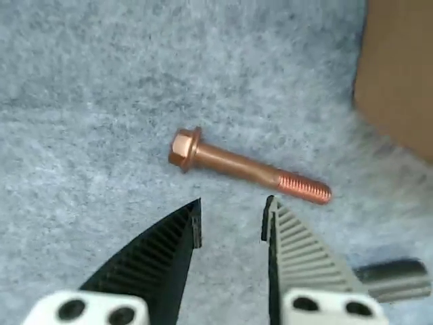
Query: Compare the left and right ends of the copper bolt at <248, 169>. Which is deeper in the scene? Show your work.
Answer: Ends: left <171, 144>; right <331, 197>
Axis, right to left (right, down, forward): (-0.94, -0.31, -0.13)
Result: the right end
